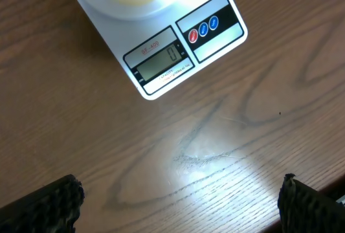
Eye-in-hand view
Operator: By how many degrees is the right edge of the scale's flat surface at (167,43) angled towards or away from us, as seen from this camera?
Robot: 4 degrees away.
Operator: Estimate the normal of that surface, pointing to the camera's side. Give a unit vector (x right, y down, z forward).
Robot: x=0.09, y=0.20, z=-0.98
